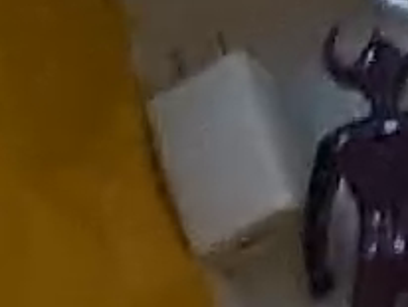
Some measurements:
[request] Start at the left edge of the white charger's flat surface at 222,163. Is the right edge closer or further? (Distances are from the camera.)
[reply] closer
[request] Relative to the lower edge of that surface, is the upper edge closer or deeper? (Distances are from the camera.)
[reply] deeper
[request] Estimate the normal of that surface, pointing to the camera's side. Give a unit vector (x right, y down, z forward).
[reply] (-0.44, -0.28, -0.85)
